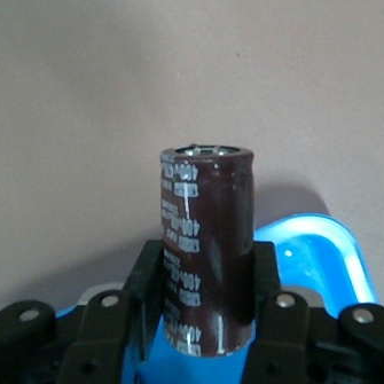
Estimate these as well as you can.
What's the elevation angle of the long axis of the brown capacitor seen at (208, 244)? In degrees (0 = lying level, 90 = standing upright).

3°

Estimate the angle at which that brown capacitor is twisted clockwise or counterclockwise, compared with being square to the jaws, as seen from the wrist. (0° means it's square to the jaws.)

2° clockwise

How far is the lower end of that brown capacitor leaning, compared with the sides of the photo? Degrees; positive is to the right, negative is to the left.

0

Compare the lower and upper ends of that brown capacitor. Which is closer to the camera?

The upper end

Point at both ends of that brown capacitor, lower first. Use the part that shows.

(208, 356) and (209, 145)

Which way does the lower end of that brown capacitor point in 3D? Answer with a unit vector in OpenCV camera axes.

x=0.01, y=0.96, z=0.27

